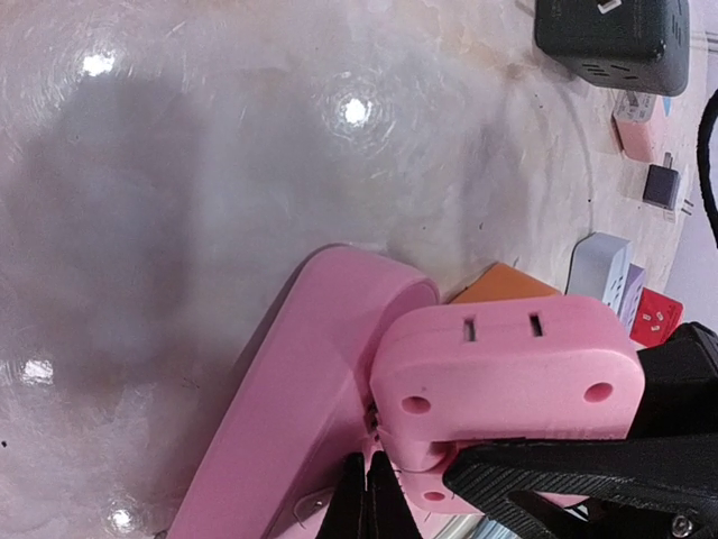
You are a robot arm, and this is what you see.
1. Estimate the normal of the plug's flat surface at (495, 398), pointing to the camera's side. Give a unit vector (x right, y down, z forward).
x=-0.25, y=0.53, z=-0.81
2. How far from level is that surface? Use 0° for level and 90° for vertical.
50 degrees
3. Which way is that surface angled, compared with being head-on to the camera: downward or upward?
Down
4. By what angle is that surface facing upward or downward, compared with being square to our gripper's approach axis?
Down by 7 degrees
